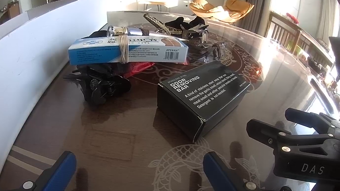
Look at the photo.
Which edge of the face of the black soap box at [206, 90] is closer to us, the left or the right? Left
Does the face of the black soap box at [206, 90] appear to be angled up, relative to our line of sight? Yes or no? Yes
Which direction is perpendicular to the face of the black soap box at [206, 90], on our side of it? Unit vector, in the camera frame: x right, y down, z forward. [0.15, -0.73, -0.67]
